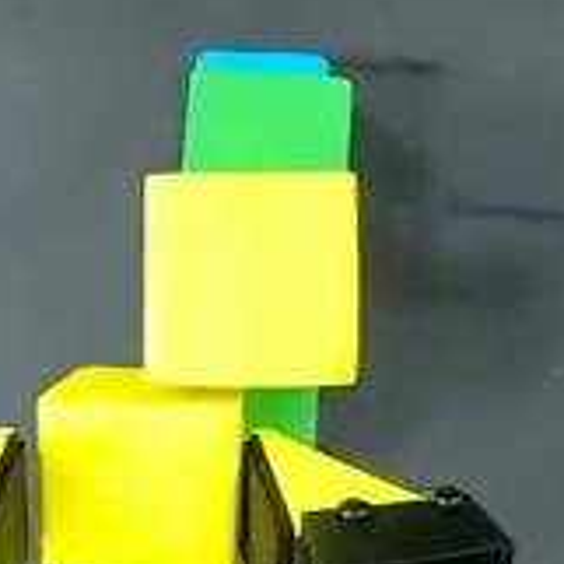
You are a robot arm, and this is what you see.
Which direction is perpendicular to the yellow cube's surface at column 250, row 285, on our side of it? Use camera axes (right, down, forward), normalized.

[0.03, 0.03, -1.00]

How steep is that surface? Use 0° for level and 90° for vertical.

1 deg

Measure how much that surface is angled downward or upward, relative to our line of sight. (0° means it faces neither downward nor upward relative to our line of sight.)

downward by 2 deg

